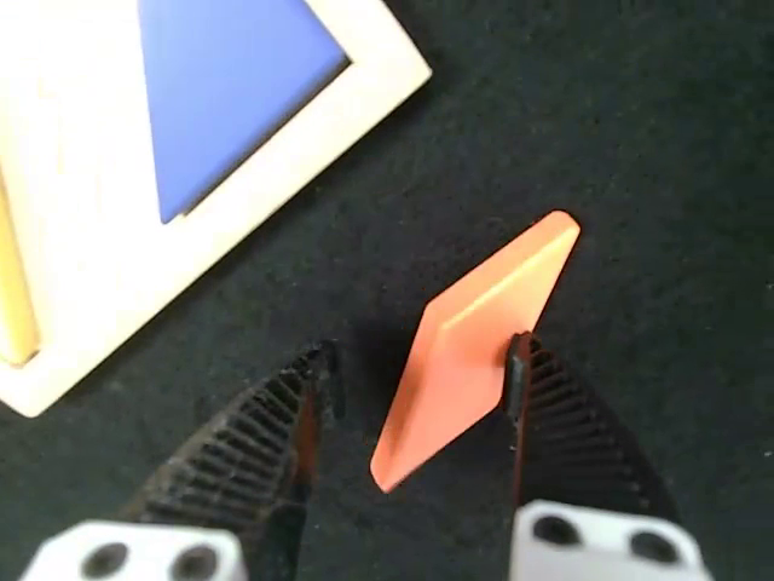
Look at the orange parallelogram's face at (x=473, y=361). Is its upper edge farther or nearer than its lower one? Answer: Nearer
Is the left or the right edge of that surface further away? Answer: The right edge
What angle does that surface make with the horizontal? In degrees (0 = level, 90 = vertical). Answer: 21 deg
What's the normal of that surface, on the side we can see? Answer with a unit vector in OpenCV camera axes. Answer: x=0.34, y=0.54, z=-0.77
